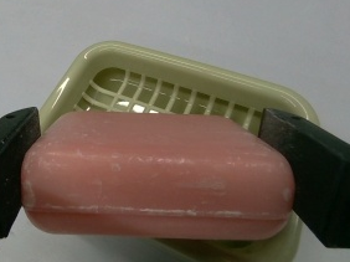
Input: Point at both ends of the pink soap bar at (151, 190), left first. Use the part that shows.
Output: (20, 184) and (295, 195)
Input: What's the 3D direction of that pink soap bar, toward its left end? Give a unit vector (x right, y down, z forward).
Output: [-0.98, -0.04, -0.18]
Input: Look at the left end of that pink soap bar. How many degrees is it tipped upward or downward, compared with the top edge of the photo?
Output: up by 2 degrees
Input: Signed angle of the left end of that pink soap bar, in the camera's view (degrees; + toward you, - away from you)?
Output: 7
